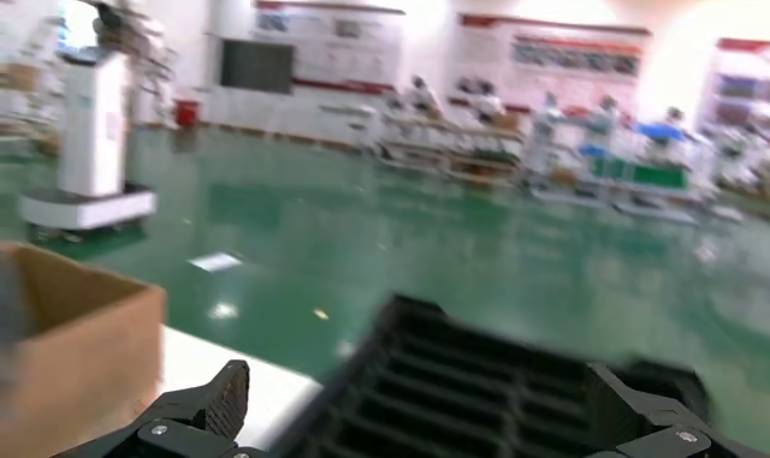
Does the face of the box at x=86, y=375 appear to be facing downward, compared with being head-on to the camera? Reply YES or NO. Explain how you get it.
Normal (right, down, forward): x=0.93, y=0.21, z=-0.31
Result: YES
